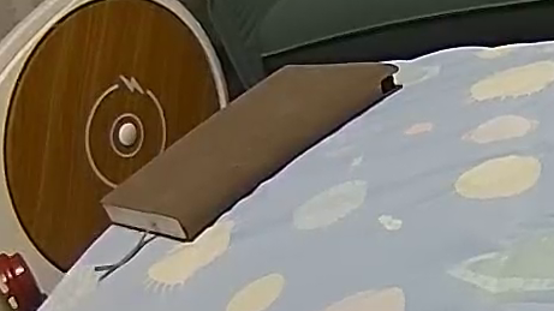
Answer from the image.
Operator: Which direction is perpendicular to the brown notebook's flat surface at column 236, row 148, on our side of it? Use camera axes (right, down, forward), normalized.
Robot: x=-0.36, y=-0.86, z=-0.37
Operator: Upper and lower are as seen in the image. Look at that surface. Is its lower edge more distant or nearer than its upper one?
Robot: Nearer
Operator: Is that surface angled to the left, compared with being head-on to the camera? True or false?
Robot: True
